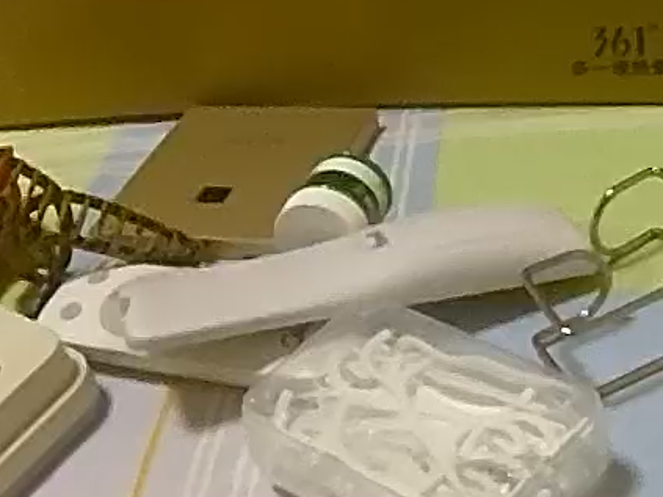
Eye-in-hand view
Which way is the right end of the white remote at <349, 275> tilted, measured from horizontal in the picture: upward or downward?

Up

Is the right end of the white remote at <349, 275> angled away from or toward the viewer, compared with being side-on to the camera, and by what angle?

Away by 8°

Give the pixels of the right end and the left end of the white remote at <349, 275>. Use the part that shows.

<582, 227> and <118, 327>

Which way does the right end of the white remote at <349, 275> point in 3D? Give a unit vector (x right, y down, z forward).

[0.97, -0.20, 0.12]

